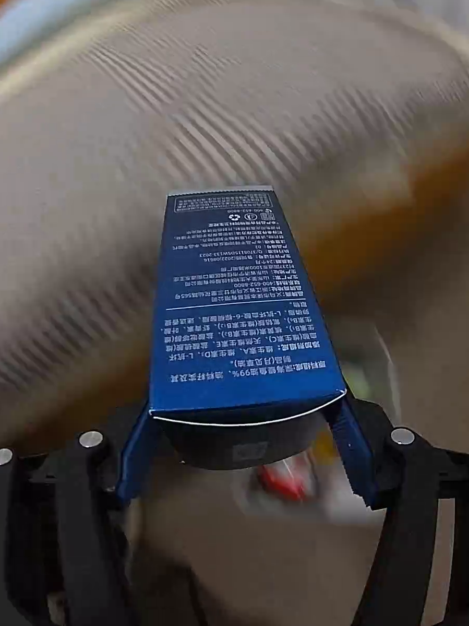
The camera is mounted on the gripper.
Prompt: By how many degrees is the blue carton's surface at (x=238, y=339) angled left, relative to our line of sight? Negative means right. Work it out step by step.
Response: Normal (right, down, forward): x=-0.06, y=-0.63, z=-0.78
Result: 3

